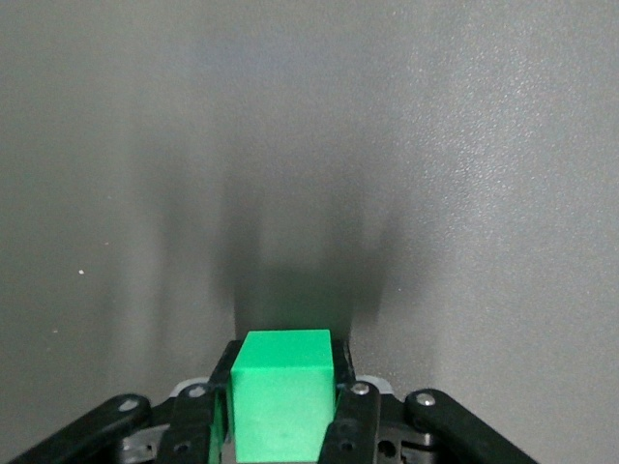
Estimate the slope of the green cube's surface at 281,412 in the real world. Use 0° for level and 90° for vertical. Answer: 10 deg
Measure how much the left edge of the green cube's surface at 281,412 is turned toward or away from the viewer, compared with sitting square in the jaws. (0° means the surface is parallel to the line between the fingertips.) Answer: 0 deg
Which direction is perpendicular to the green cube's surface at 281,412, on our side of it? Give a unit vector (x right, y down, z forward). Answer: [-0.01, 0.02, -1.00]
